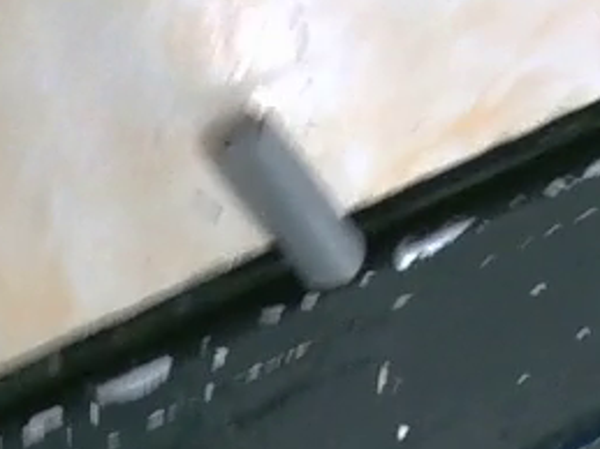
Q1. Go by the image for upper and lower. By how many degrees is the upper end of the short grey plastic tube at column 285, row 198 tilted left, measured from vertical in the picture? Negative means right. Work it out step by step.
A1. Ends: upper column 220, row 109; lower column 346, row 283
Result: 36

